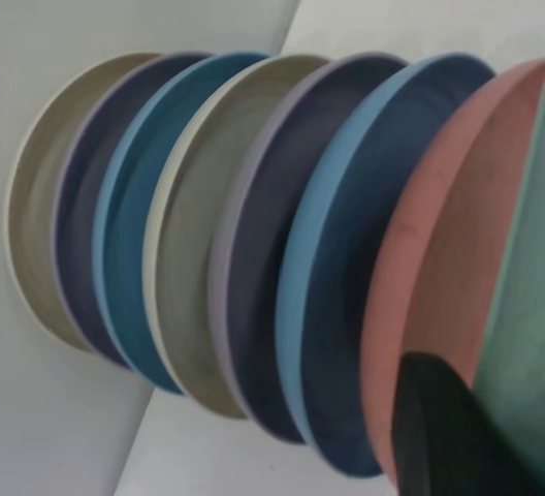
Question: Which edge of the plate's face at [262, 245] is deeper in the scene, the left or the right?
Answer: the right edge

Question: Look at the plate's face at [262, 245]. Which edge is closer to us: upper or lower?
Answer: the upper edge

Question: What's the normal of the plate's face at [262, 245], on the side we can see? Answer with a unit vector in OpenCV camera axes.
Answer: x=0.73, y=0.25, z=-0.63

